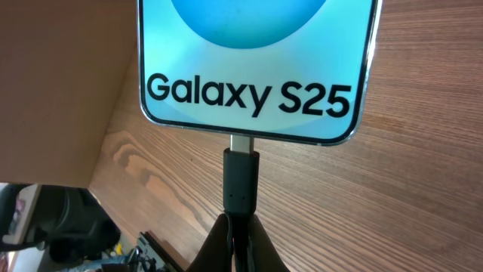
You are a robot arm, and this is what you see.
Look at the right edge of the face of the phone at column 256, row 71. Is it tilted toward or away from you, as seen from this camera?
toward
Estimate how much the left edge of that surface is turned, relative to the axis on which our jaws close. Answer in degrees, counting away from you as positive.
14
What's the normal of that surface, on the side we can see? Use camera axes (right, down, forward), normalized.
x=-0.24, y=0.19, z=-0.95
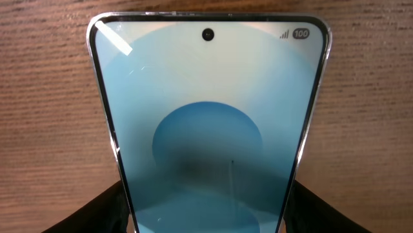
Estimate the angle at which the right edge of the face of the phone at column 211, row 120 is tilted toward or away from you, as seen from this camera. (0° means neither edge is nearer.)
away by 1°
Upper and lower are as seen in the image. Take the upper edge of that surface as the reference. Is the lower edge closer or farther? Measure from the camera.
farther
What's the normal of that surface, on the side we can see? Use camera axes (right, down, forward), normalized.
x=0.00, y=0.42, z=-0.91
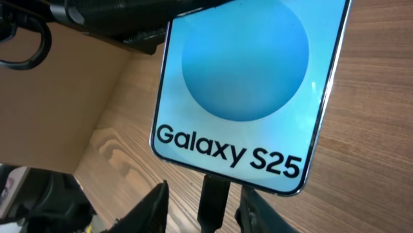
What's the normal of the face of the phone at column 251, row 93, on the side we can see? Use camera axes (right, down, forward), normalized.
x=-0.32, y=0.01, z=-0.95
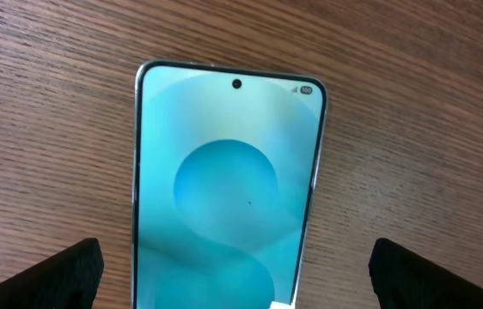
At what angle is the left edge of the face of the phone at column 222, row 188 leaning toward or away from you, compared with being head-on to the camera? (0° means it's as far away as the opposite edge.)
toward by 5°
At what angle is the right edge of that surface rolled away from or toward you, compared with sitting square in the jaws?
away by 8°
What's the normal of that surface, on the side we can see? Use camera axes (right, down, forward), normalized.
x=0.15, y=0.19, z=-0.97
